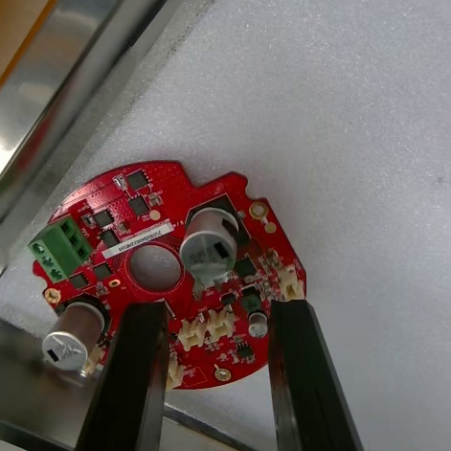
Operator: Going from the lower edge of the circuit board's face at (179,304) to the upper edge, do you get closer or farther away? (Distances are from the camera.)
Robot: closer
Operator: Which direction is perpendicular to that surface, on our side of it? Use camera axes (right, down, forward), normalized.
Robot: (-0.02, 0.45, -0.89)
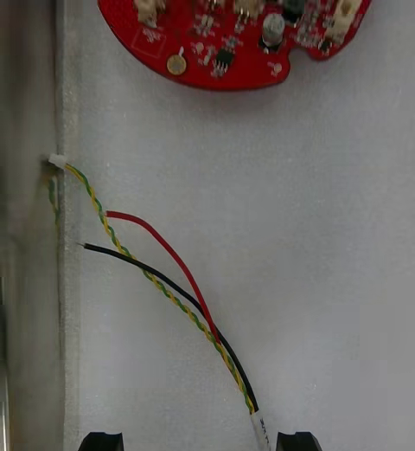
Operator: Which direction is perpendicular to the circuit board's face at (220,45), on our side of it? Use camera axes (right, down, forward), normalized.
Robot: (-0.09, -0.05, -0.99)
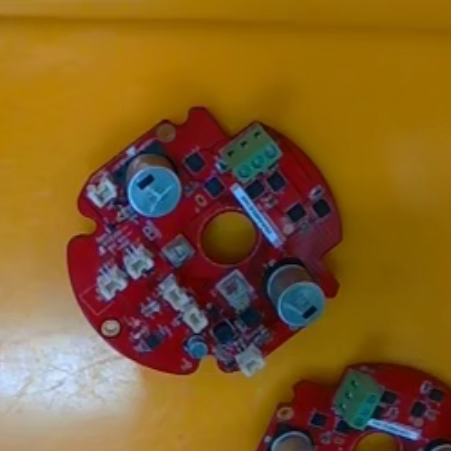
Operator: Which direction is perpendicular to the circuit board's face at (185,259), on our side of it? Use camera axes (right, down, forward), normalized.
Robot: (0.21, 0.35, -0.91)
